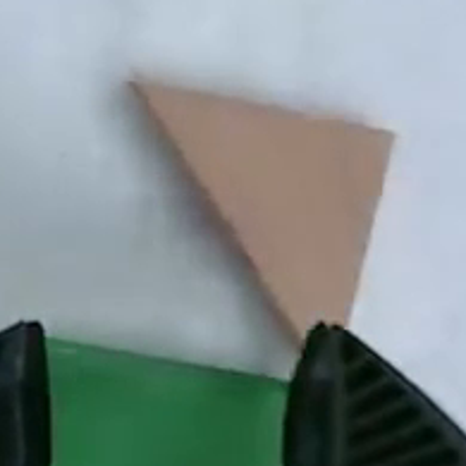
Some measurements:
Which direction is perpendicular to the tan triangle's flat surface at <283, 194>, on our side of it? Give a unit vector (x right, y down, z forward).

x=0.05, y=0.19, z=-0.98

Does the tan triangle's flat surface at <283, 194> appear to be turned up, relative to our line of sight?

No.

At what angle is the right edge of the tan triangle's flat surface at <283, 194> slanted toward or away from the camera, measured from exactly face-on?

Away from the camera by 6°.

